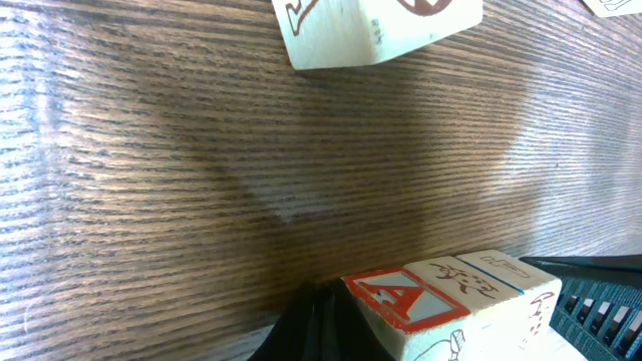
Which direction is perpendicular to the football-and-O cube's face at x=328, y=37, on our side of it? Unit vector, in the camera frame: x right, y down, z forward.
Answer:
(-0.81, 0.44, -0.39)
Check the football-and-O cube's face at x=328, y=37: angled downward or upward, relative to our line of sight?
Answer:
Down.
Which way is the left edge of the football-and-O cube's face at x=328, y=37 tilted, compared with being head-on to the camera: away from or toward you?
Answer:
Away.
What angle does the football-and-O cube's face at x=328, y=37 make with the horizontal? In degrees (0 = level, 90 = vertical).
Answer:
90°.
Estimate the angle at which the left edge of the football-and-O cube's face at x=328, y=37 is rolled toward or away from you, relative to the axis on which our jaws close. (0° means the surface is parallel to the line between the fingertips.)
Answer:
Away by 53°.
